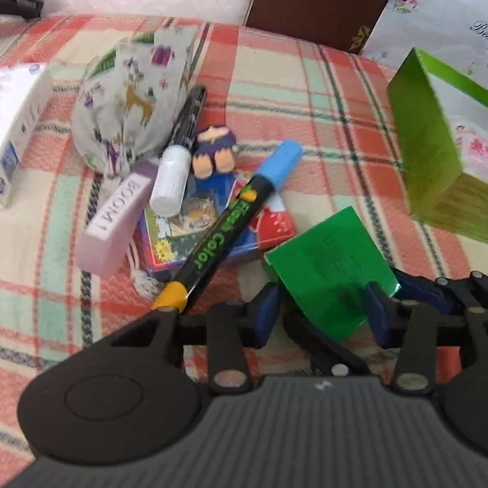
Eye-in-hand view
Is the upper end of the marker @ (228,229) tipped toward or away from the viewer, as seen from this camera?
Away.
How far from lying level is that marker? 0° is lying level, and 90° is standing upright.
2 degrees.
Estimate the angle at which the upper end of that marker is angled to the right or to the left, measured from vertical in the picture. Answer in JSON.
{"direction": "right", "degrees": 38}
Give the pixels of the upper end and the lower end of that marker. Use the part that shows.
(298,143) and (163,318)
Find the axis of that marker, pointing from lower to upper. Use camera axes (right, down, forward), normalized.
[0.53, -0.73, 0.44]
